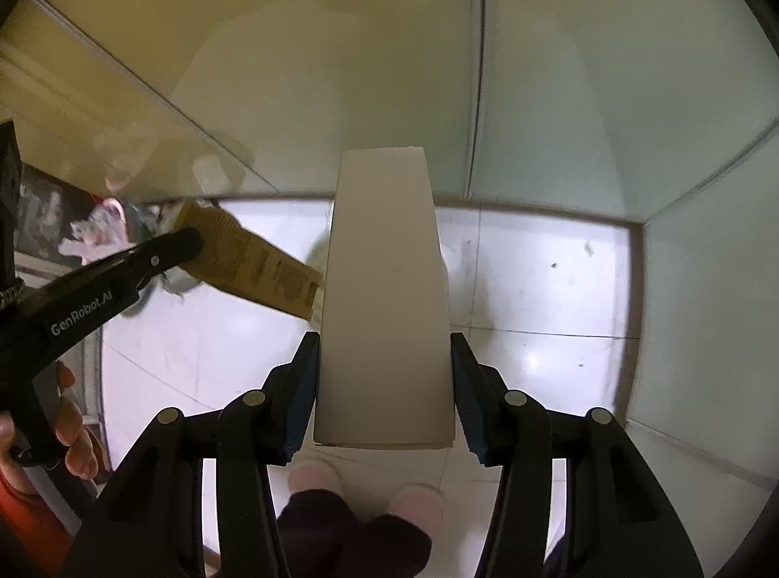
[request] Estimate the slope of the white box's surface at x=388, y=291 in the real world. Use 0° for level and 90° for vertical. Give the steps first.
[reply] Normal (right, down, forward): [-0.08, -0.46, -0.89]
Up: [-0.17, -0.11, -0.98]
Result: 21 degrees
